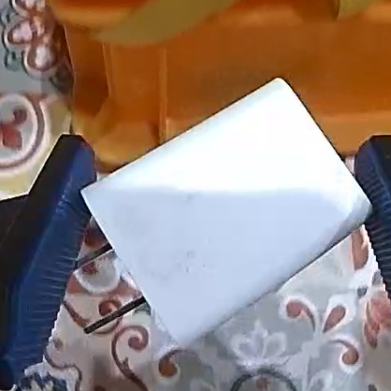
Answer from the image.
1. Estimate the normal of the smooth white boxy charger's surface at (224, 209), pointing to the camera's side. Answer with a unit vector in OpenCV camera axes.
(0.00, -0.20, -0.98)
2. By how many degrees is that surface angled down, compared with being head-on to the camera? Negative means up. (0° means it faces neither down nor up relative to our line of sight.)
-10
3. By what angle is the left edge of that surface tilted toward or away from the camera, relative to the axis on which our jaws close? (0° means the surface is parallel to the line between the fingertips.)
Toward by 2 deg
